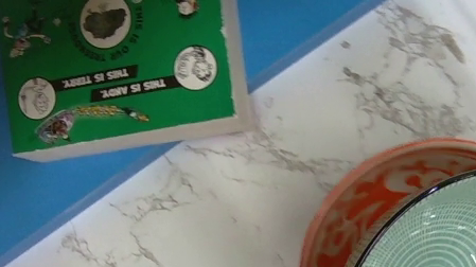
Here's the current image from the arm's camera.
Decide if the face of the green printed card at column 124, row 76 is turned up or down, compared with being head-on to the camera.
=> up
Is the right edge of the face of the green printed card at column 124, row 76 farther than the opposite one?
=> no
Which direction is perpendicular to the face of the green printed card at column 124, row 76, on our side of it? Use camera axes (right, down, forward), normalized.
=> [-0.35, -0.23, -0.91]
